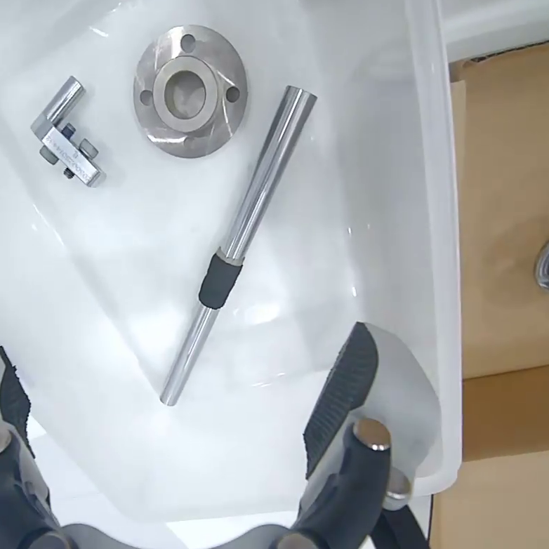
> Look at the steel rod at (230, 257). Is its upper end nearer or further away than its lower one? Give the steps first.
Ends: upper (303, 89); lower (165, 404)
Axis, lower to upper (right, down, forward): (0.43, -0.81, -0.40)
Result: nearer
